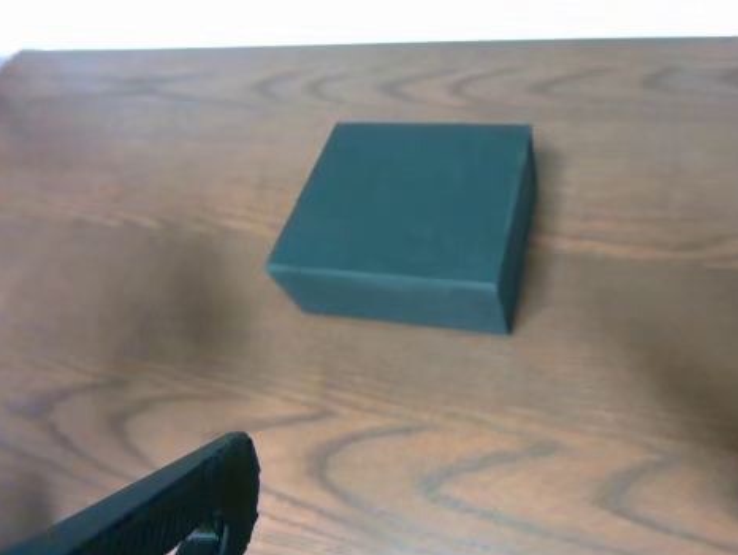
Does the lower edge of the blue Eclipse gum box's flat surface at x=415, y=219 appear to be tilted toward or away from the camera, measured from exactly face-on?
Toward the camera
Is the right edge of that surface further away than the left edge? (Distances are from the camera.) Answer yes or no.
No
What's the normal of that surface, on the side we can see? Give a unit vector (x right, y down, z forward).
x=-0.34, y=-0.54, z=-0.77
